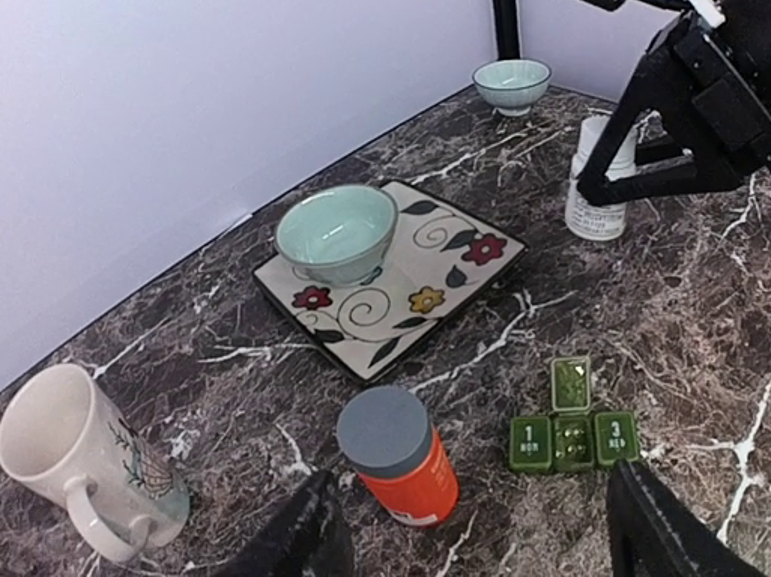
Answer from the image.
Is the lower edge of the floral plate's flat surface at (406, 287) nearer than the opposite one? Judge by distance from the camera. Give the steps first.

Normal (right, down, forward): x=-0.24, y=-0.69, z=-0.68
Result: yes

